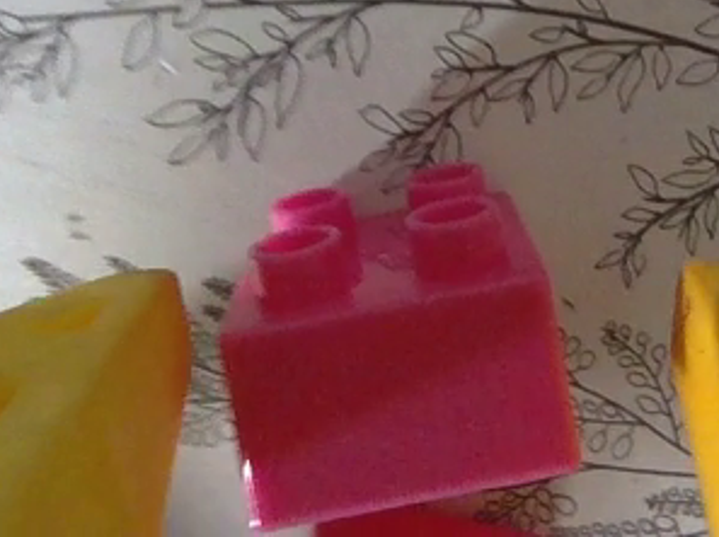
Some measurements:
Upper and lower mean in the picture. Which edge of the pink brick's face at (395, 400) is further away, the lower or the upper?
The lower edge.
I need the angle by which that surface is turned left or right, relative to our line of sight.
0 deg.
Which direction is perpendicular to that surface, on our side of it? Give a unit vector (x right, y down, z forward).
x=-0.04, y=0.35, z=-0.94
